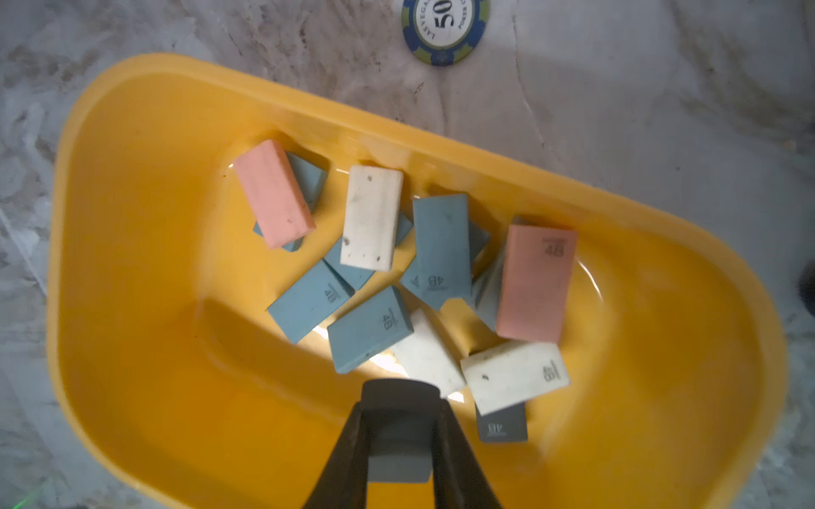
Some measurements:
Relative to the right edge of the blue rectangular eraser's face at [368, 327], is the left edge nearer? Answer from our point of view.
No.

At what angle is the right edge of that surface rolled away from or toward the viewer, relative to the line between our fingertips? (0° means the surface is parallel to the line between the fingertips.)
25° toward.

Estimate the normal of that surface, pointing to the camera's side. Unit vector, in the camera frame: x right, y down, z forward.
(-0.40, -0.21, -0.89)

